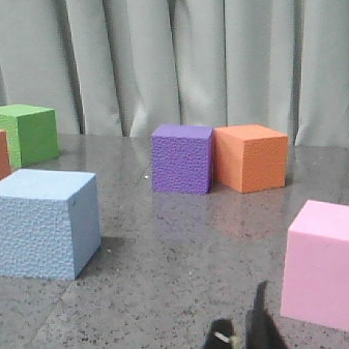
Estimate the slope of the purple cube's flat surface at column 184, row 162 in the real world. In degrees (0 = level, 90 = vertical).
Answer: 90 degrees
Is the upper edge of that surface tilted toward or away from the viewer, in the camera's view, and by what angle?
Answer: toward the viewer by 16 degrees
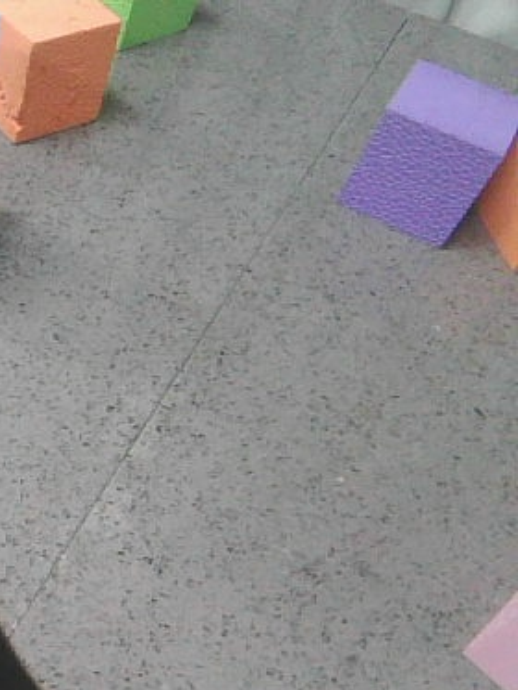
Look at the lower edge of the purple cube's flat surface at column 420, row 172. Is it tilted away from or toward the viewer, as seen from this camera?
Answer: away from the viewer
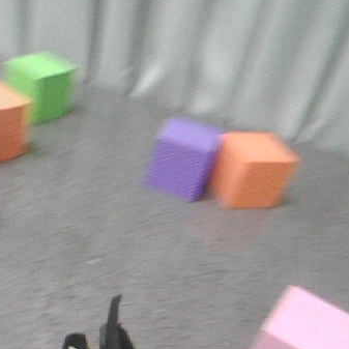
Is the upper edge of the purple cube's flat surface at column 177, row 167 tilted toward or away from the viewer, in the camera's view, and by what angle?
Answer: toward the viewer by 24 degrees
